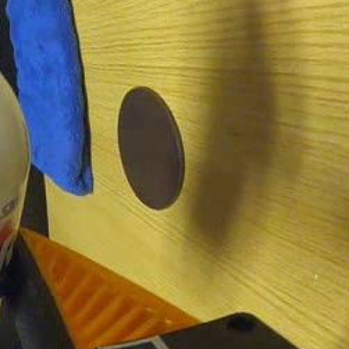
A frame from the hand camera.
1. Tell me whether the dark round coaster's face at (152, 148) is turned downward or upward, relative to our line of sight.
downward
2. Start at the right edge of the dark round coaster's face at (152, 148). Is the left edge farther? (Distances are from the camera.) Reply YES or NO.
YES
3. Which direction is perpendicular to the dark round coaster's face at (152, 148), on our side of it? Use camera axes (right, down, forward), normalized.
[-0.79, 0.25, -0.56]
